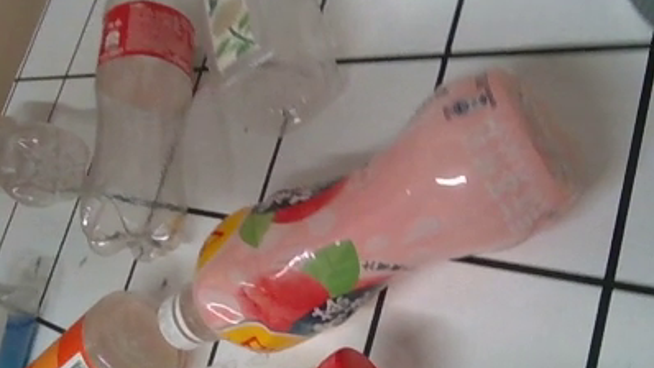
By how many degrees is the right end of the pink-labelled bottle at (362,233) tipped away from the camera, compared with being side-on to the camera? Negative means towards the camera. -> -31
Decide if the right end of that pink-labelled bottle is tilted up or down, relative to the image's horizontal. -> up
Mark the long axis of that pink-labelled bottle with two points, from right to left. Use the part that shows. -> (554,130) and (168,337)
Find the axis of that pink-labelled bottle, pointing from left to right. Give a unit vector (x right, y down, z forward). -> (0.76, -0.46, -0.47)
